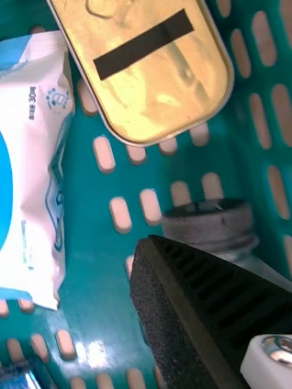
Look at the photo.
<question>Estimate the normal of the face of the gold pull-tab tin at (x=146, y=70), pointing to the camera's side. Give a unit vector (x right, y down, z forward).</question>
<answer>x=0.04, y=0.10, z=-0.99</answer>
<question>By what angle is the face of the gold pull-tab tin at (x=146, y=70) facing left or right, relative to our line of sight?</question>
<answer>2° right.</answer>
